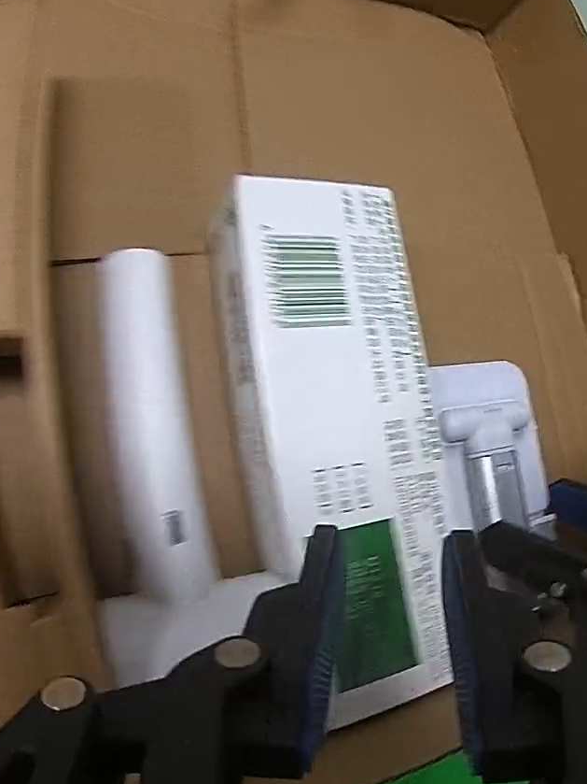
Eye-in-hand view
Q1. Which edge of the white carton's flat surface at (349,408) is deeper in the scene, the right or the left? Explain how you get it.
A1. Normal (right, down, forward): [0.35, -0.25, -0.90]
Result: right

